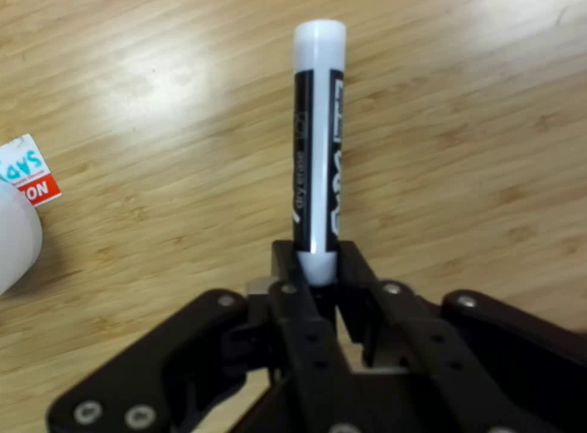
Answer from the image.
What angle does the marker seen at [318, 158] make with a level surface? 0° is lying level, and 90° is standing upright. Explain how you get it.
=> Ends: upper [320, 19]; lower [316, 286]
Axis, lower to upper (right, down, forward): (0.01, -0.99, -0.12)
Up: (0.06, 0.30, -0.95)
Result: 10 deg
